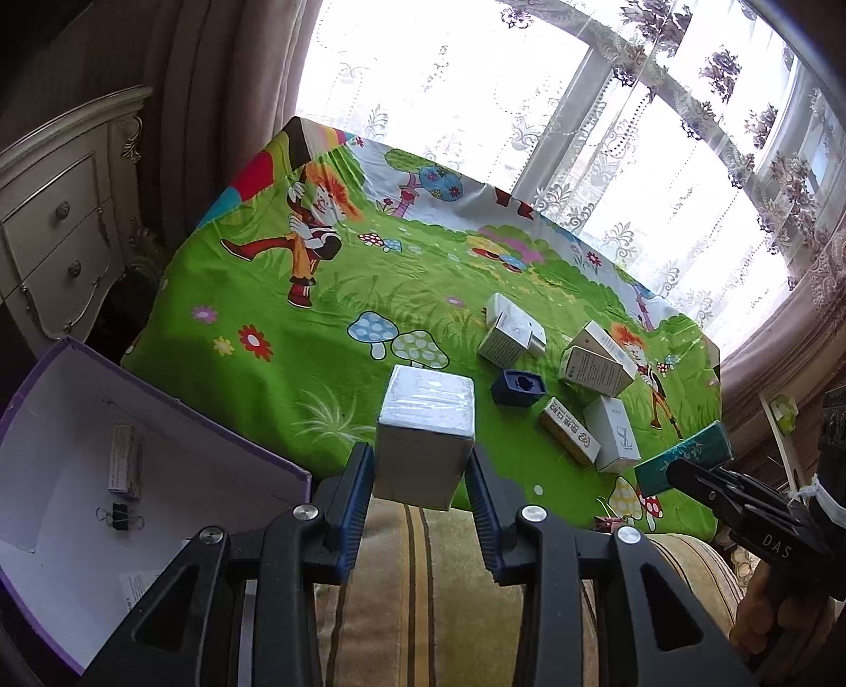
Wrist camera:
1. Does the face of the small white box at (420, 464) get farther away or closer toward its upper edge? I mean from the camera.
closer
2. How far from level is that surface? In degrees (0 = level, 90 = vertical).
72 deg
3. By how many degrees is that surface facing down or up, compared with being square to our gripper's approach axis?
13 deg down
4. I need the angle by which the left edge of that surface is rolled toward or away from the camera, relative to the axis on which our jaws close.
5 deg away
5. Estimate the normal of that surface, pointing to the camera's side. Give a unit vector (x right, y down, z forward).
[-0.07, 0.42, -0.91]
